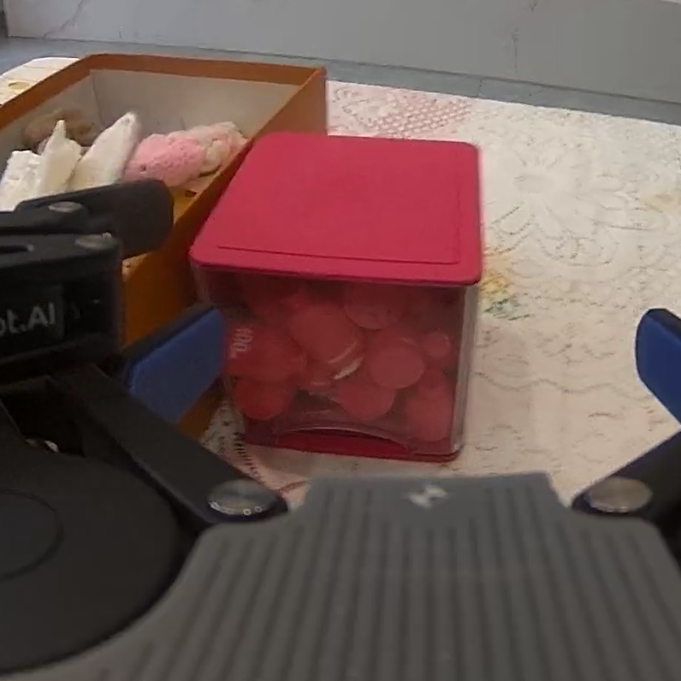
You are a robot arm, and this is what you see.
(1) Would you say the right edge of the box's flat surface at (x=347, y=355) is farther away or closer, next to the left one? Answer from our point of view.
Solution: closer
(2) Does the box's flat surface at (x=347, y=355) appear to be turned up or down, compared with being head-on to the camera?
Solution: down
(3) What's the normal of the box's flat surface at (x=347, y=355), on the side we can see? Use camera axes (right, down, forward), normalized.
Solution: (-0.17, 0.70, -0.69)
